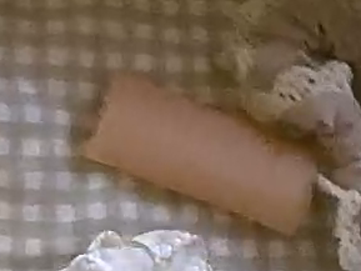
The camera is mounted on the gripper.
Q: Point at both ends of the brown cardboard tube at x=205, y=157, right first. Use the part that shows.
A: x=312, y=203 and x=97, y=112
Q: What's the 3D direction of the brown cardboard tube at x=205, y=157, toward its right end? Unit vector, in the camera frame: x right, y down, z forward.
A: (0.92, 0.39, 0.02)
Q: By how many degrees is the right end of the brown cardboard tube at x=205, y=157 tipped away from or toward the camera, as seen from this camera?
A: 3 degrees away.
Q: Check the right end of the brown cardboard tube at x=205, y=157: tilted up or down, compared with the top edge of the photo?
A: Down.
